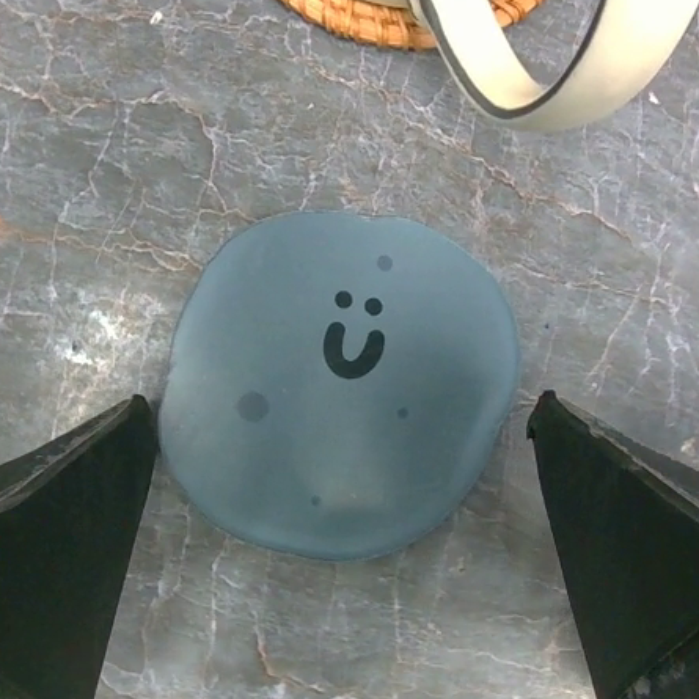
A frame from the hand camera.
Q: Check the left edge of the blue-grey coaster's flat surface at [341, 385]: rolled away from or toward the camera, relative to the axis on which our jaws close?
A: Toward
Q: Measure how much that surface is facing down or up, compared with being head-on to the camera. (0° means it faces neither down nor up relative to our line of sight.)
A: Up by 2°
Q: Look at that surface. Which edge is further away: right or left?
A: Right
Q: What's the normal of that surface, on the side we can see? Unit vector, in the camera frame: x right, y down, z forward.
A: (0.16, -0.09, -0.98)
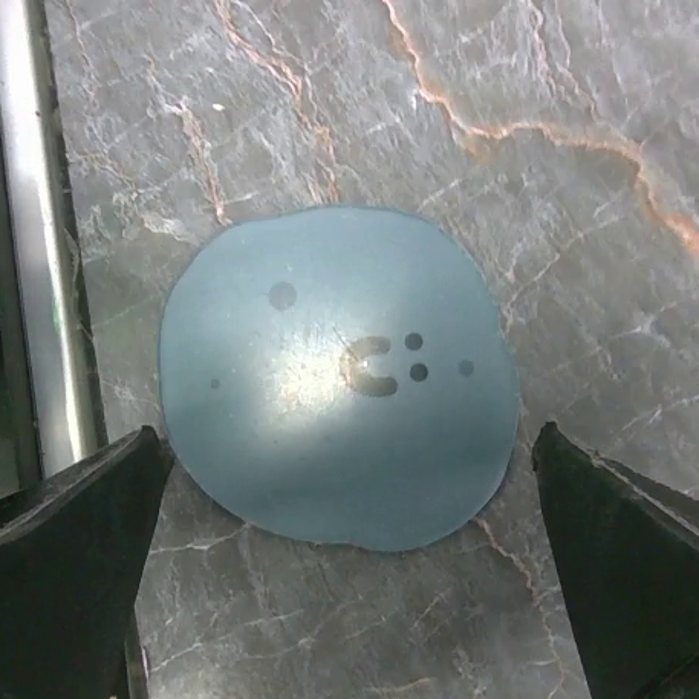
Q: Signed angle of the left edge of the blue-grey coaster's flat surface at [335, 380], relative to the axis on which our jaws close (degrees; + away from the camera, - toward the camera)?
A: -1
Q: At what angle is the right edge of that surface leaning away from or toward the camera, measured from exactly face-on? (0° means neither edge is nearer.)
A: Toward by 1°
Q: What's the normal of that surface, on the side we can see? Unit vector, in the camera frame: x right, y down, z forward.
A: (0.00, -0.20, -0.98)
